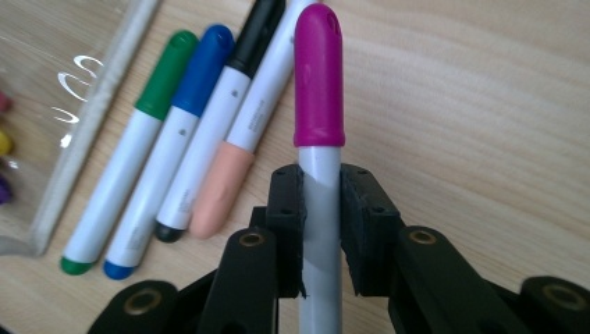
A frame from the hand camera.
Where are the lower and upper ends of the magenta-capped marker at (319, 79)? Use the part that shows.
(322, 146) and (316, 4)
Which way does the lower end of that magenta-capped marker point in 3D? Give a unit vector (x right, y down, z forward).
[0.05, 1.00, 0.03]
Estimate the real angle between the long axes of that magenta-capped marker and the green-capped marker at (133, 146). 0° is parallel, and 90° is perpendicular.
28°
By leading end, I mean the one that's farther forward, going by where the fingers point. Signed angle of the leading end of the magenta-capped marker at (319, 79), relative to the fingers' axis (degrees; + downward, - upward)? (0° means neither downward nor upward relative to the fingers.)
-74
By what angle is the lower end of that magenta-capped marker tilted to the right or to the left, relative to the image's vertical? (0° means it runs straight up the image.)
3° to the right
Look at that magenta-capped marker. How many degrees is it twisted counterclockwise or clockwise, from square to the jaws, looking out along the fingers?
3° counterclockwise
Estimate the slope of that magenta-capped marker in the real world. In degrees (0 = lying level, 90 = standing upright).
7°
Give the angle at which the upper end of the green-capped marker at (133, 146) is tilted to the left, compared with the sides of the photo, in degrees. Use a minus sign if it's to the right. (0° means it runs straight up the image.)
-25
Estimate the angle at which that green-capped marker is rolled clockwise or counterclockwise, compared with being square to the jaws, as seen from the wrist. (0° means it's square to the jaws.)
26° clockwise
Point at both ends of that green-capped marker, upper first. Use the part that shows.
(188, 31) and (73, 275)
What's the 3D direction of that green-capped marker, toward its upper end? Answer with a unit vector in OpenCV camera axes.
[0.43, -0.90, 0.00]
